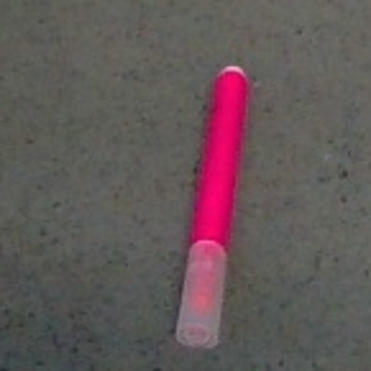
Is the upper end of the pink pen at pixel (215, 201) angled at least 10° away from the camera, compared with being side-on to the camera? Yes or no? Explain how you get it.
Ends: upper (233, 66); lower (195, 347)
Axis, lower to upper (right, down, forward): [0.14, -0.81, 0.57]
Result: yes
